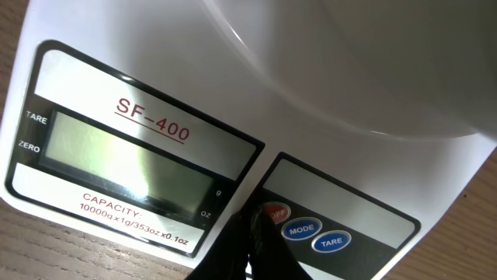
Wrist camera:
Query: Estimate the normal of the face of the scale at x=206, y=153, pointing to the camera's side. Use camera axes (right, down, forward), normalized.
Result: [0.07, 0.37, -0.93]
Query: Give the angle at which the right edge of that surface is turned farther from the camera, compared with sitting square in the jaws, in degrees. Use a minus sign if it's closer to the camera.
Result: 5
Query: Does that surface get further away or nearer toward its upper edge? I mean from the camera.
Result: nearer
